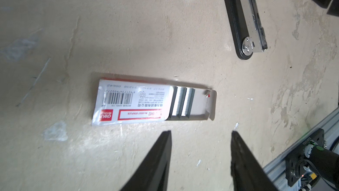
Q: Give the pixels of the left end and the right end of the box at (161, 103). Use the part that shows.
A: (95, 101) and (216, 105)
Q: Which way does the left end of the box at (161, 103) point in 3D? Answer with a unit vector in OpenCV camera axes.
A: x=-0.88, y=-0.08, z=-0.46
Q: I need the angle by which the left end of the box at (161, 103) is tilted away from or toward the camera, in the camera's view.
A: Toward by 28 deg.
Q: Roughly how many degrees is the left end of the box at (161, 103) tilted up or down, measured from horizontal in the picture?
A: Up by 2 deg.
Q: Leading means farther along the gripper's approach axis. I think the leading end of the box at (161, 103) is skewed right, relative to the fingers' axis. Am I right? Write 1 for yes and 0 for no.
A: 1
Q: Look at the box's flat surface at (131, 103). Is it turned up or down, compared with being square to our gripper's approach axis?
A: Up.
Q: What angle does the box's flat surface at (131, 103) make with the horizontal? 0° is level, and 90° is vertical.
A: 1 deg.
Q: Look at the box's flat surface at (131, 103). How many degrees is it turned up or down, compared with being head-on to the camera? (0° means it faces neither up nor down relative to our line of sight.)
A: Down by 18 deg.
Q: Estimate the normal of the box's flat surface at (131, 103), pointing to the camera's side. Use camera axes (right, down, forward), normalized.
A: x=0.34, y=0.26, z=-0.90
